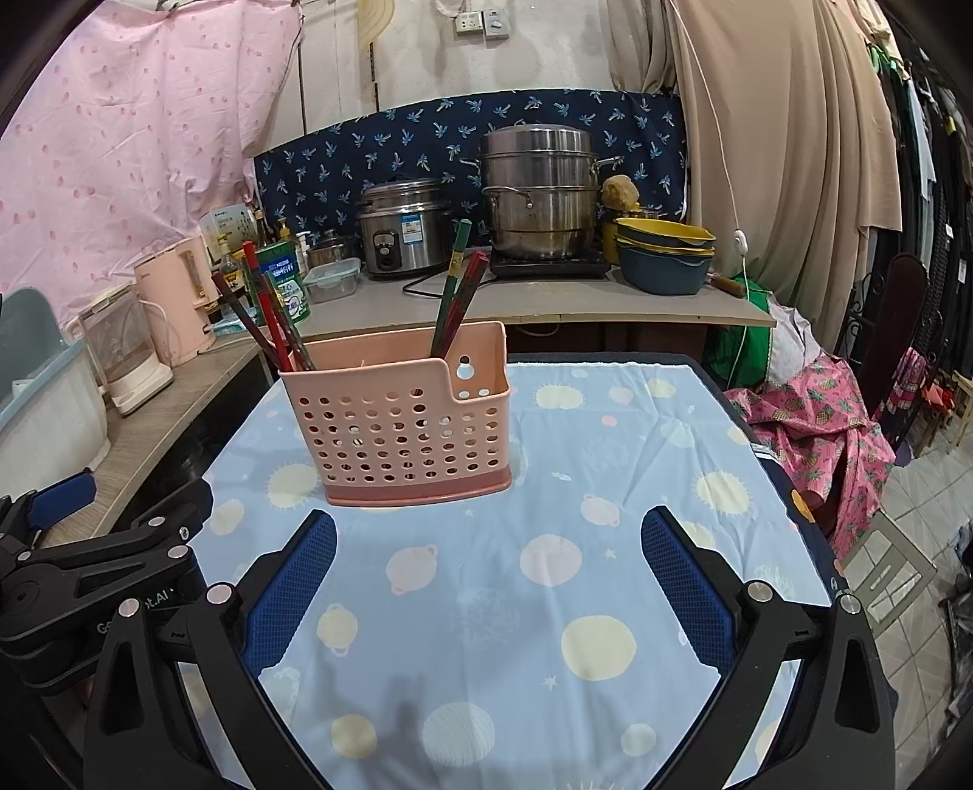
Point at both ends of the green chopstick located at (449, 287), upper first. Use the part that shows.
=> (467, 219) and (432, 356)
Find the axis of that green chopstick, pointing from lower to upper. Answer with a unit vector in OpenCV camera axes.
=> [0.26, -0.74, -0.62]
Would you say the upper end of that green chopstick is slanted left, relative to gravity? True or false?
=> False
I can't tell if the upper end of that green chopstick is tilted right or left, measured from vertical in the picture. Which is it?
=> Right
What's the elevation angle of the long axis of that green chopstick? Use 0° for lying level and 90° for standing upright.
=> 71 degrees
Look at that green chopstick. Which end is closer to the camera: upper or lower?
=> Upper
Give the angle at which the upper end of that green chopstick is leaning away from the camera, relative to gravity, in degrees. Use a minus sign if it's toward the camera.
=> -8
